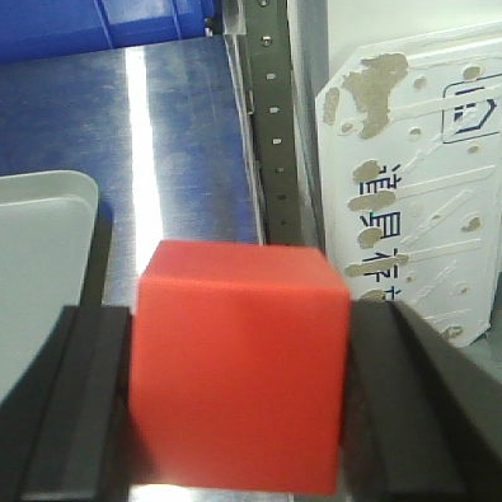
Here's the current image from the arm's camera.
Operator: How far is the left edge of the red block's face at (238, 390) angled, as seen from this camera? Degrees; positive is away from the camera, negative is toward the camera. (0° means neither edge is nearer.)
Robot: -3
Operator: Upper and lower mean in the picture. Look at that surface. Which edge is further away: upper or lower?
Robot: Lower
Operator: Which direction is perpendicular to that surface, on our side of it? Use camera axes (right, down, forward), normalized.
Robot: x=0.07, y=0.24, z=-0.97
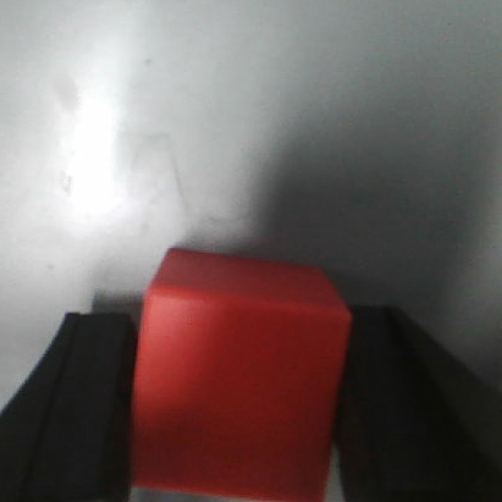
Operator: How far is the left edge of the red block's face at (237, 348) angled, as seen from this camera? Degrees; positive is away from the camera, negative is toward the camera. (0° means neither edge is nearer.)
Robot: -2
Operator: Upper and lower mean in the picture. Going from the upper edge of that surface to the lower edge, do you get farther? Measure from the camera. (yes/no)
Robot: Yes
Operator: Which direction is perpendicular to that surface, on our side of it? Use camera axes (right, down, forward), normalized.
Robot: x=0.06, y=0.11, z=-0.99
